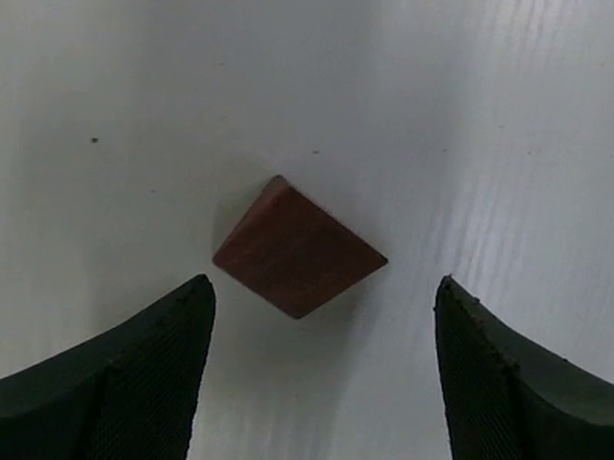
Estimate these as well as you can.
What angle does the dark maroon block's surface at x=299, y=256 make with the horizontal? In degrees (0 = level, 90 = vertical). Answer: 28°
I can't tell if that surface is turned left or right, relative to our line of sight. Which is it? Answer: left
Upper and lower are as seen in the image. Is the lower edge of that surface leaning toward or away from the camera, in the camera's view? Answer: away
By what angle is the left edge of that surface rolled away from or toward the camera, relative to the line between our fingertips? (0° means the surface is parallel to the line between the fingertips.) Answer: 3° away
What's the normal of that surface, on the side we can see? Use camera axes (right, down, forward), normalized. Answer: (-0.12, 0.55, -0.83)
